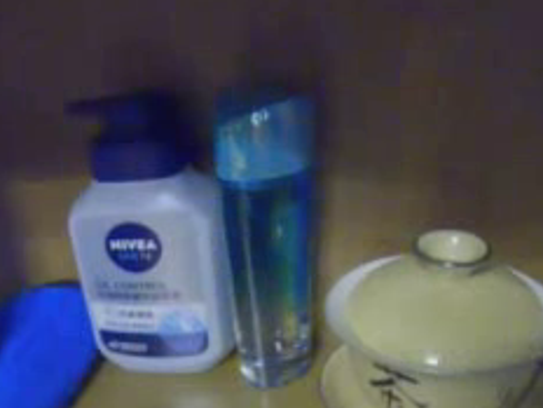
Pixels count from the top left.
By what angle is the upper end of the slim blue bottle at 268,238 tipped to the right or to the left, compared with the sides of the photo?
2 degrees left.
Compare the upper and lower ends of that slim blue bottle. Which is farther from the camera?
Lower.
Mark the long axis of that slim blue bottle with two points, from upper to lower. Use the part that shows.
265,90 and 277,387
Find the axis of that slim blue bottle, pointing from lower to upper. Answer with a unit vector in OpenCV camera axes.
[-0.04, -0.94, -0.35]
